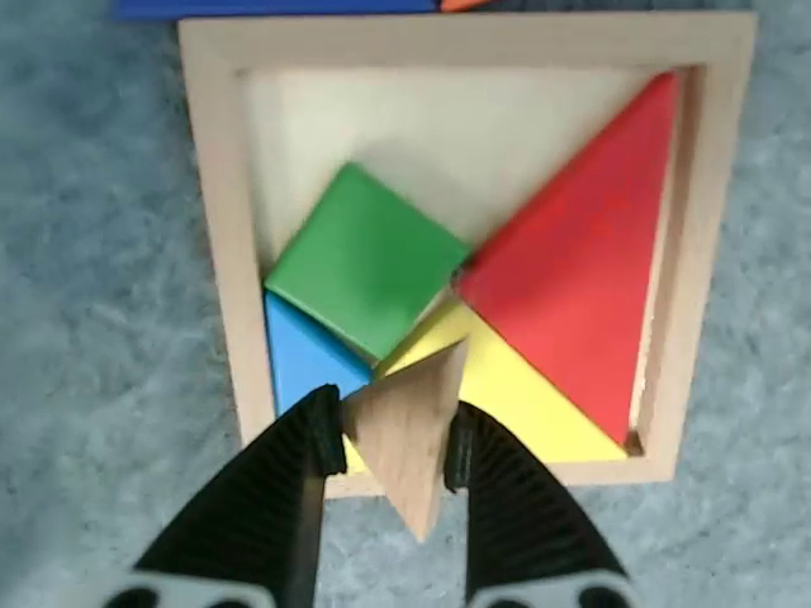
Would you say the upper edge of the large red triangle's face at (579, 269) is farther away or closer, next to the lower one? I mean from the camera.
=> closer
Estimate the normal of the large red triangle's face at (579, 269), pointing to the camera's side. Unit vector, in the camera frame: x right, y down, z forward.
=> x=0.07, y=0.36, z=-0.93
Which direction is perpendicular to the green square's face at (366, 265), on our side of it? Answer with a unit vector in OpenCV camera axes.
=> x=0.07, y=0.36, z=-0.93
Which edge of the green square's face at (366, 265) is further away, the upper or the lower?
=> the lower edge
